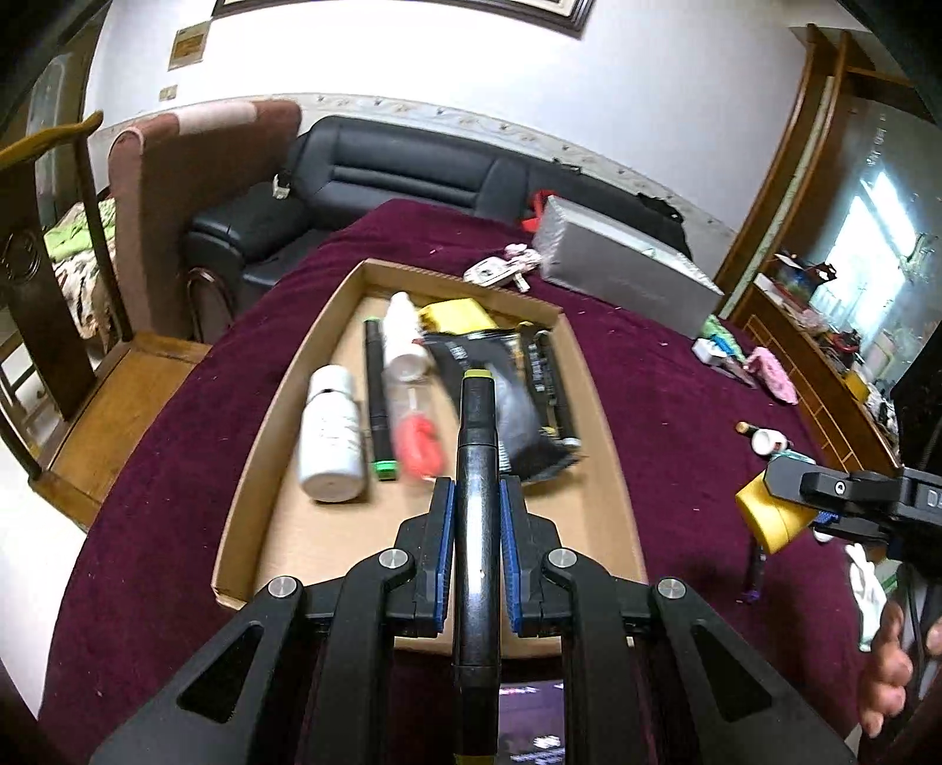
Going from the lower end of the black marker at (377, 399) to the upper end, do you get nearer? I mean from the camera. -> No
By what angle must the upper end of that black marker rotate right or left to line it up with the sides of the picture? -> Turn it 5° right
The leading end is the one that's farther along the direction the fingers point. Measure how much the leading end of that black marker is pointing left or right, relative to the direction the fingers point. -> 16° left
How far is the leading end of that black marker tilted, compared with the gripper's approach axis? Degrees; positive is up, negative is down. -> 32
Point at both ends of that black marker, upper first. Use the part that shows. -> (372, 318) and (385, 480)
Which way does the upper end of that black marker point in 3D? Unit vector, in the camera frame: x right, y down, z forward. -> x=-0.24, y=-0.69, z=0.69
